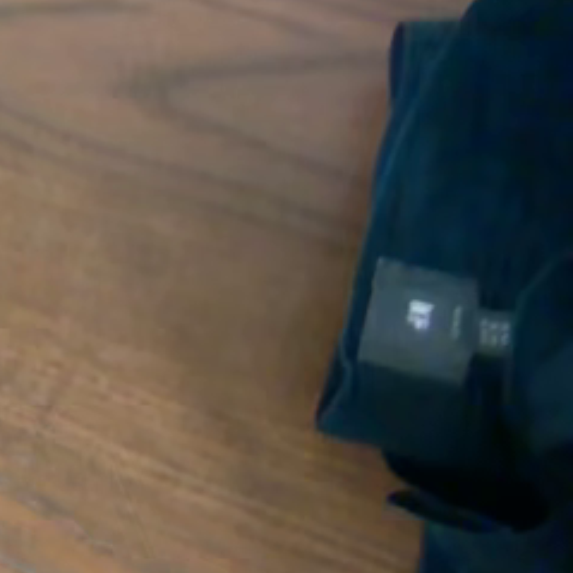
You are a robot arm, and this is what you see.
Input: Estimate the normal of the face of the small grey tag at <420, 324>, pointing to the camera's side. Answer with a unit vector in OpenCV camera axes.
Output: [0.19, -0.47, -0.86]
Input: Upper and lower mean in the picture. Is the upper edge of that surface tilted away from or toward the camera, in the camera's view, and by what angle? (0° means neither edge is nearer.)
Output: away from the camera by 27°
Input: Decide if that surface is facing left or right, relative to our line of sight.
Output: right
